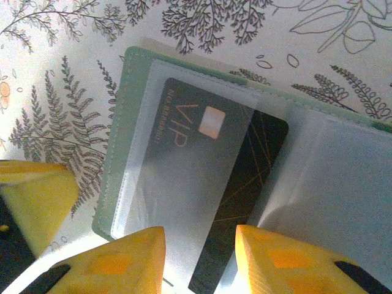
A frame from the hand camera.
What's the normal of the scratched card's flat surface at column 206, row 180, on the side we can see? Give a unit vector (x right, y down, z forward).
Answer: x=-0.48, y=0.10, z=-0.87
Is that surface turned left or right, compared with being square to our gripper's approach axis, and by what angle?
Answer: 30 degrees left.
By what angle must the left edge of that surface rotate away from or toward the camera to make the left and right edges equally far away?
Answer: Turn it 27 degrees toward the camera.
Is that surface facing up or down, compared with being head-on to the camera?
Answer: Down.
